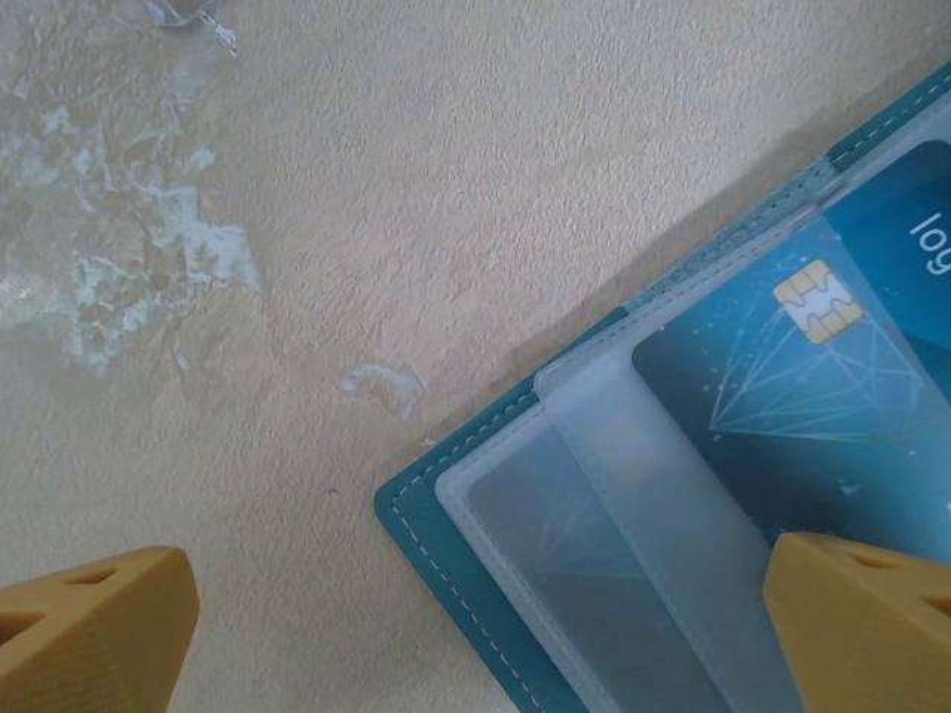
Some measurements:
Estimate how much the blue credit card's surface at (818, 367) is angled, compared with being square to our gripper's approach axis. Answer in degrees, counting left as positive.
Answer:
9
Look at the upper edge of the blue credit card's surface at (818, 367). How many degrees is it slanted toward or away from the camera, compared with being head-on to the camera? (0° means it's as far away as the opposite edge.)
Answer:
3° away from the camera
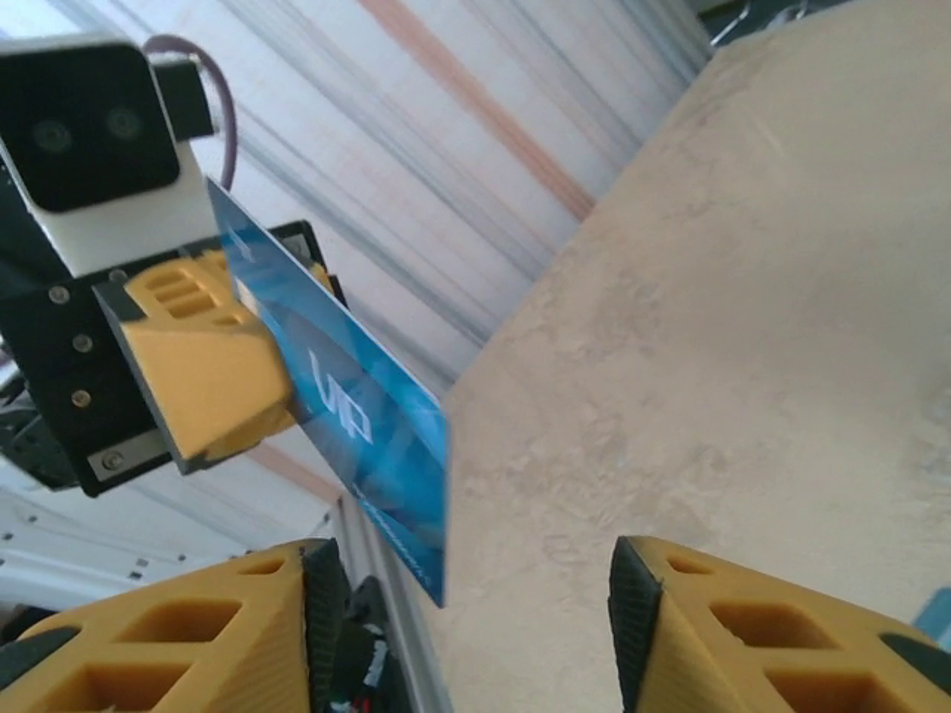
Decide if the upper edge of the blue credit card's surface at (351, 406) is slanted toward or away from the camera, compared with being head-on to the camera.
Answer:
toward the camera
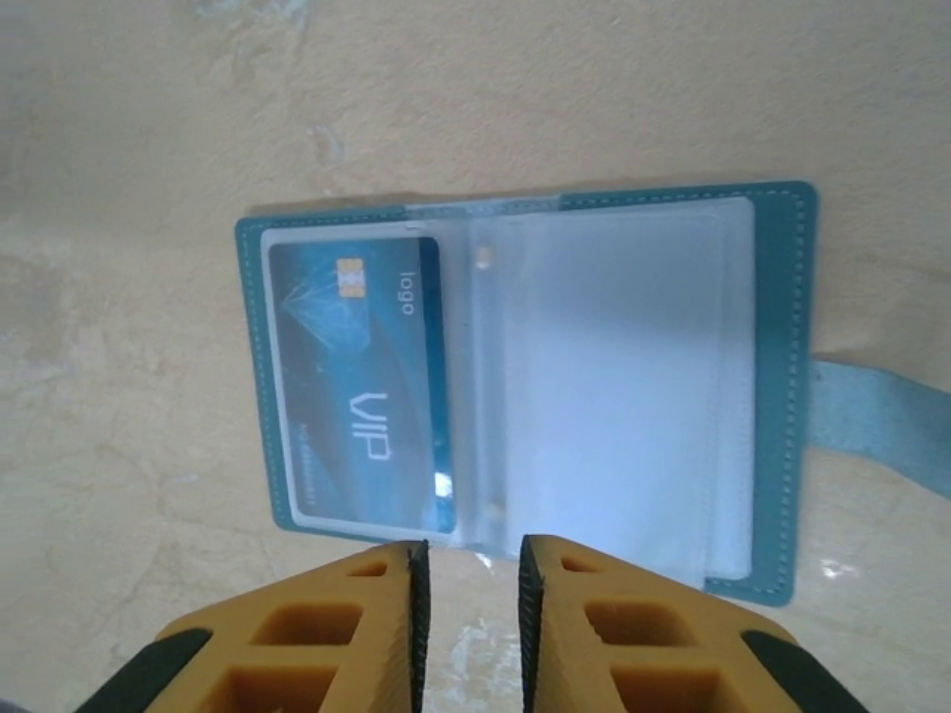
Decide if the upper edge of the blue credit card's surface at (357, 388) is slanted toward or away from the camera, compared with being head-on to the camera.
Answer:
toward the camera
